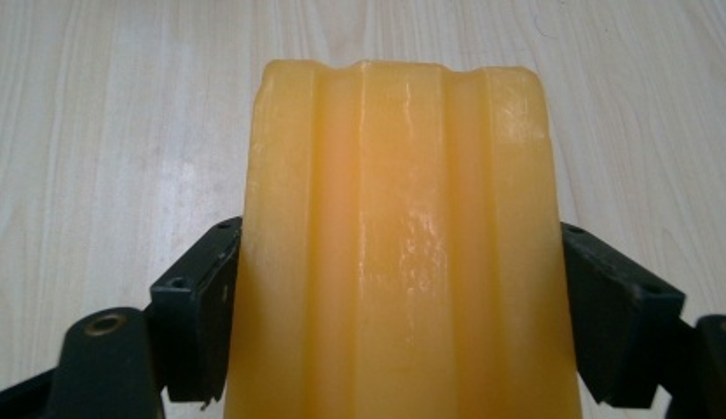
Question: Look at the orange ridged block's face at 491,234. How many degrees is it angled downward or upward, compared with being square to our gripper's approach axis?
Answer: Up by 30 degrees.

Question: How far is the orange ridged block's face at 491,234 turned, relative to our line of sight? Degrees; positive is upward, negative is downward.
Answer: 9

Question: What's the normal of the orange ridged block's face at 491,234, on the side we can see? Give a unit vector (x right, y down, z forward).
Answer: (0.03, -0.20, -0.98)

